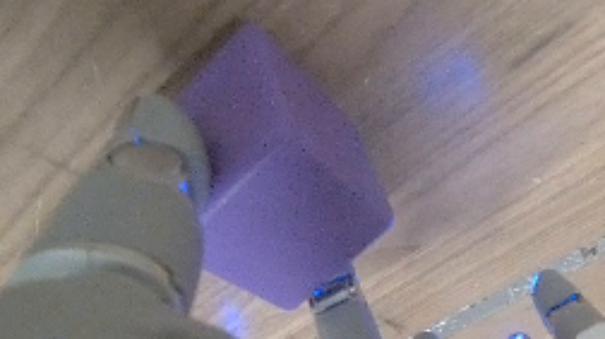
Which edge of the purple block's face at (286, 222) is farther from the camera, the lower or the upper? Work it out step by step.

Normal (right, down, forward): x=0.15, y=0.57, z=-0.81
Result: The lower edge

